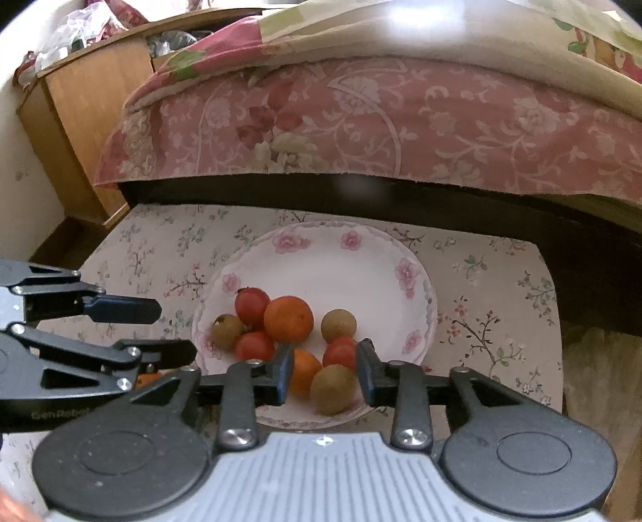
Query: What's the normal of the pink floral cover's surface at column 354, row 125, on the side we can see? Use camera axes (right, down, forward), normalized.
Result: (-0.40, 0.41, -0.82)
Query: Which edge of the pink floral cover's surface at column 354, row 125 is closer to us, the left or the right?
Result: Right.
